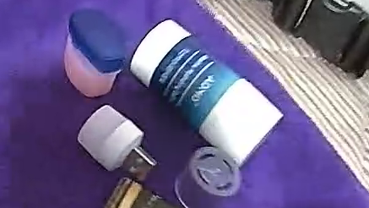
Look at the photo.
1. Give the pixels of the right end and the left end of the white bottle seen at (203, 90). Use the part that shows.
(260, 144) and (143, 38)
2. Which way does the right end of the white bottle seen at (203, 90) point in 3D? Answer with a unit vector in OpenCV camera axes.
(0.73, 0.65, -0.21)
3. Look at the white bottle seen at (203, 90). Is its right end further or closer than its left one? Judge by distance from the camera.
Closer.
